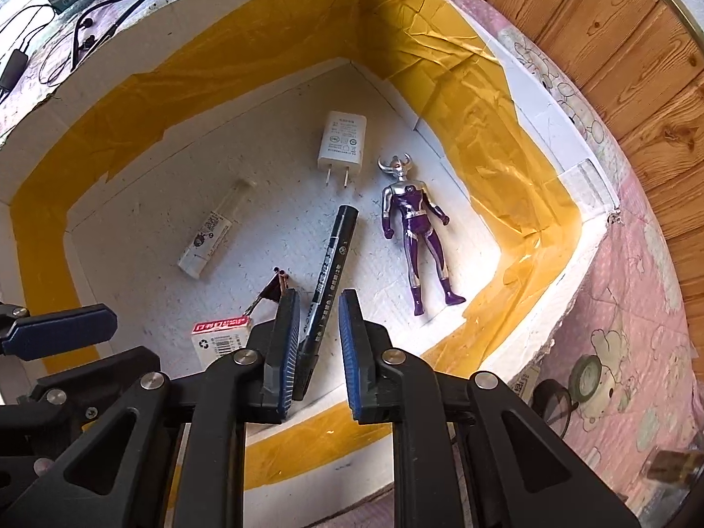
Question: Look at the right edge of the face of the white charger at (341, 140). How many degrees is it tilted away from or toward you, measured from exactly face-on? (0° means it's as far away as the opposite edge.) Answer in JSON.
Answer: {"direction": "away", "degrees": 5}

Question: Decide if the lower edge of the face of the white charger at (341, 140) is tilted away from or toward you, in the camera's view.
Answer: toward

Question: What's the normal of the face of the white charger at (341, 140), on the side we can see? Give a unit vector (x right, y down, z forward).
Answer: (0.11, -0.16, -0.98)

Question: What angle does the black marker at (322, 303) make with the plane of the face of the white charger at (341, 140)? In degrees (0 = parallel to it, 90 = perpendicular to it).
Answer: 1 degree

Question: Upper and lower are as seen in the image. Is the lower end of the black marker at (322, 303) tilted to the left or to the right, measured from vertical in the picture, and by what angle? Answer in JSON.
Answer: {"direction": "left", "degrees": 16}

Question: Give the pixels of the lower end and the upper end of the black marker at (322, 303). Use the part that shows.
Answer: (293, 399) and (349, 205)

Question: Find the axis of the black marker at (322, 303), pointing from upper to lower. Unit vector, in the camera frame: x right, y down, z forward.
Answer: (-0.25, 0.96, -0.16)

